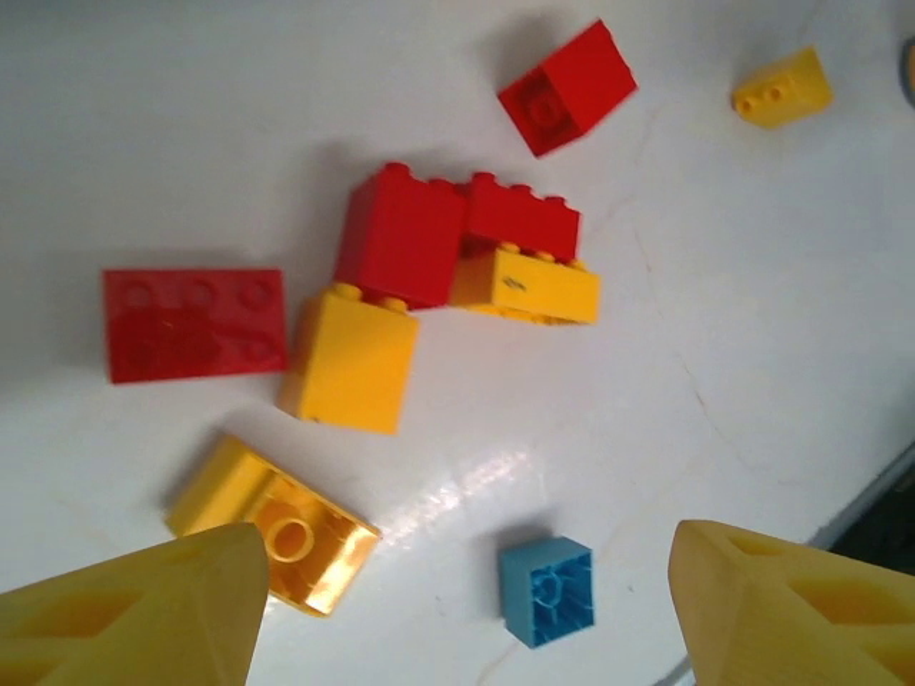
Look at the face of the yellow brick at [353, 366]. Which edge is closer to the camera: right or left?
Left.
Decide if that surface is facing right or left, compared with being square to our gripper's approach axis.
Right.
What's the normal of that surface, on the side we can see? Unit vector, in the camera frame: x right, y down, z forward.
x=0.46, y=0.00, z=-0.89
